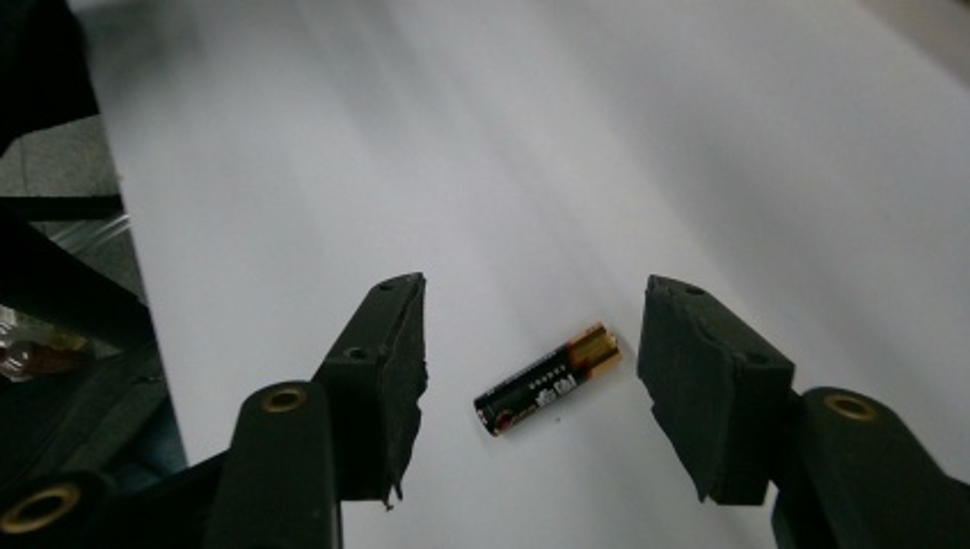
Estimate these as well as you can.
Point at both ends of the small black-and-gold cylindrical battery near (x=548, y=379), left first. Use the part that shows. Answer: (x=480, y=420) and (x=616, y=339)
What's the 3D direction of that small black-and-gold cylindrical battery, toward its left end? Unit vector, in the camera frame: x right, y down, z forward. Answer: (-0.86, 0.52, 0.01)
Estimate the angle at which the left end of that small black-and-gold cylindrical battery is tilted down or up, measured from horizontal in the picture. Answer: 31 degrees down
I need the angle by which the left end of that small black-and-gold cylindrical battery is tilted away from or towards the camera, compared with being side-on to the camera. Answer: 1 degree away
